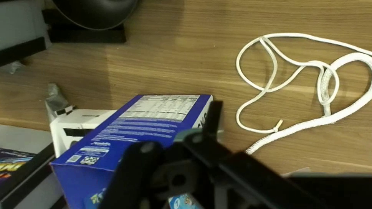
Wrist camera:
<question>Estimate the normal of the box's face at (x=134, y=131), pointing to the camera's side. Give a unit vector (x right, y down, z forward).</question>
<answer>(-0.14, -0.89, -0.44)</answer>
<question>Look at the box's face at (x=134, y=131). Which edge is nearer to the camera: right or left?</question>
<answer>the right edge</answer>
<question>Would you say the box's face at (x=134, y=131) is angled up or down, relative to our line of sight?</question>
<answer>up</answer>
